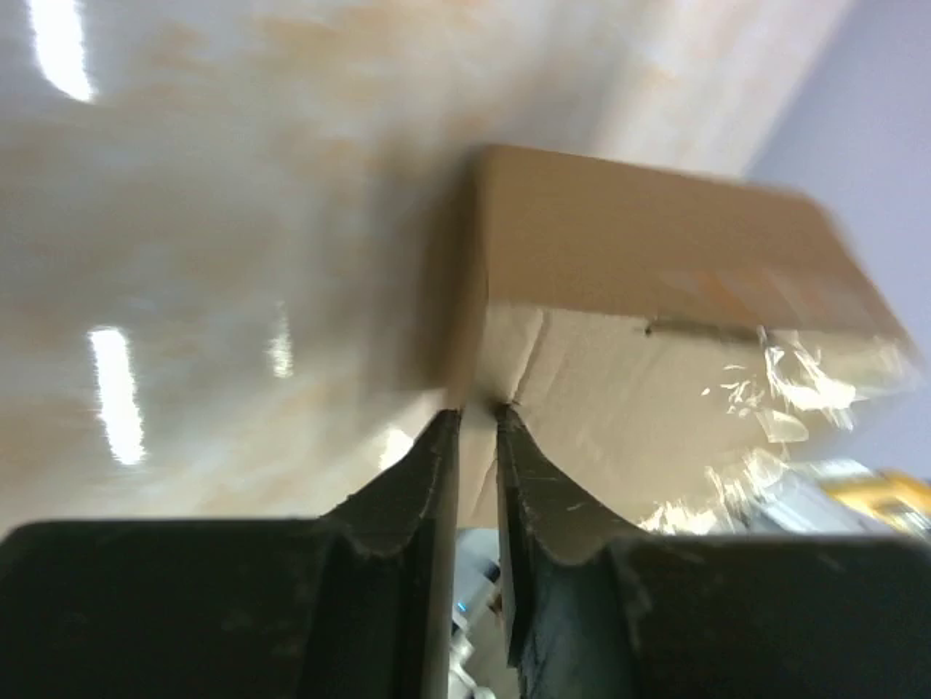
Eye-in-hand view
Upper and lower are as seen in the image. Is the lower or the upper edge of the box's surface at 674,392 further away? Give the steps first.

Normal (right, down, forward): (0.03, 0.72, -0.70)
Result: the lower edge

